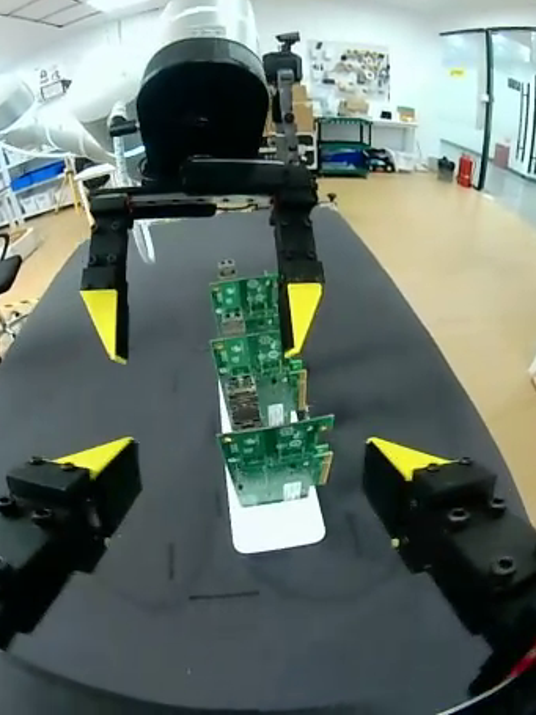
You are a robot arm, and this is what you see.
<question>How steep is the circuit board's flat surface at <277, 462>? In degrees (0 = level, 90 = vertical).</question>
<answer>88°</answer>
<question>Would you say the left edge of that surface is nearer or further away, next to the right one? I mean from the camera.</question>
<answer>nearer</answer>
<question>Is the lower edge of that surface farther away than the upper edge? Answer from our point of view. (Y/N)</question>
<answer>Y</answer>
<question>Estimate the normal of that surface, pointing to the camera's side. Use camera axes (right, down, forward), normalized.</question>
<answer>(0.16, 0.67, -0.72)</answer>
